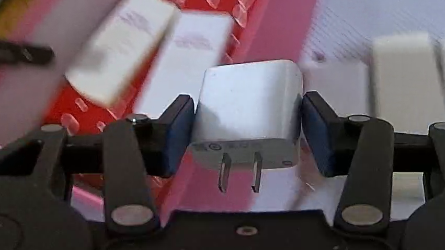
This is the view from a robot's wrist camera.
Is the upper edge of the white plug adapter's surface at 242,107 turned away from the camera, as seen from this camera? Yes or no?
yes
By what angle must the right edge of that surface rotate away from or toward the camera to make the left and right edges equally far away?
turn it away from the camera by 19 deg
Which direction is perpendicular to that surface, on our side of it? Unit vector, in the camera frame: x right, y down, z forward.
x=-0.31, y=-0.50, z=-0.81
